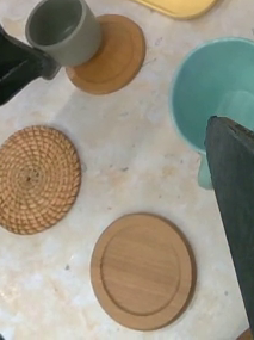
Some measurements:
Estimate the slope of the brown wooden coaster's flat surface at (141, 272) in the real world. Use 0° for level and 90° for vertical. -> 1 deg
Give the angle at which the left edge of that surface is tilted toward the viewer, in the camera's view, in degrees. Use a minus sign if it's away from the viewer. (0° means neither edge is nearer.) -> -19
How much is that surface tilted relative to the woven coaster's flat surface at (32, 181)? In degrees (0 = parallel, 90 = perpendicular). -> 0 deg
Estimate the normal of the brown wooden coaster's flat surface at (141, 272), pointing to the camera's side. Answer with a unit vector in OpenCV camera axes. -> x=-0.35, y=-0.19, z=-0.92
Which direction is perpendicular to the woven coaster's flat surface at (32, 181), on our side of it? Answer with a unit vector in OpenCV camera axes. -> x=-0.35, y=-0.19, z=-0.92
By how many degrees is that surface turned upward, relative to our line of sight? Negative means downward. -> 12
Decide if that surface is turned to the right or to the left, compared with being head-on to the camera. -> Left
